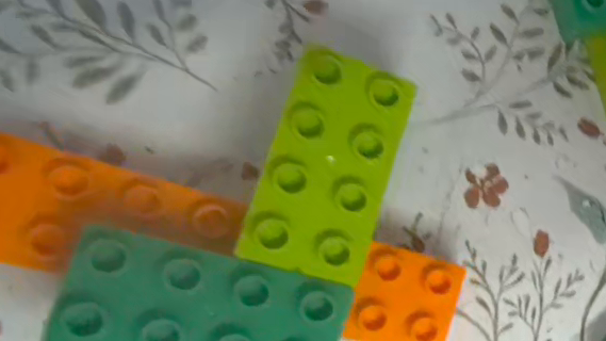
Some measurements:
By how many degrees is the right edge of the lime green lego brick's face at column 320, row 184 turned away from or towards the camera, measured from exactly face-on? towards the camera by 4 degrees
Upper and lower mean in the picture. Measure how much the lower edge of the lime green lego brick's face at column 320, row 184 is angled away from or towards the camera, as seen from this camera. towards the camera by 5 degrees
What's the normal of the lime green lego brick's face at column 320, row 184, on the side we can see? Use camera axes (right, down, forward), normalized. [-0.08, -0.10, -0.99]
